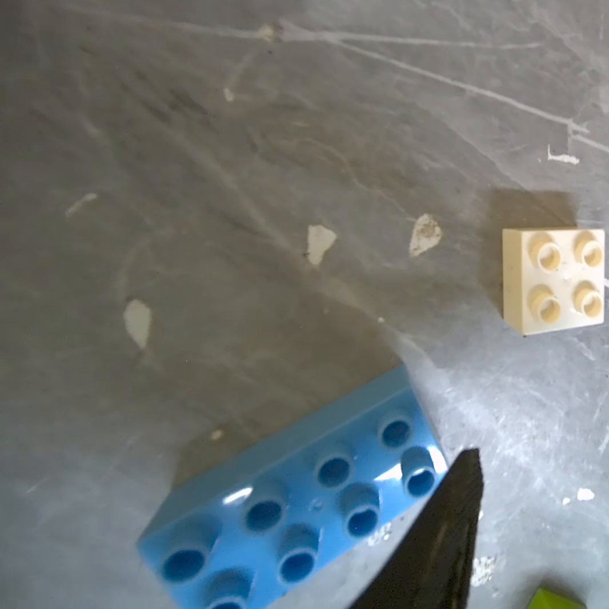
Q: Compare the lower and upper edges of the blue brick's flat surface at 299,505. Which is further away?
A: Lower.
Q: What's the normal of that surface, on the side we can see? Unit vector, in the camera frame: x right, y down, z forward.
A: [-0.11, 0.19, -0.98]
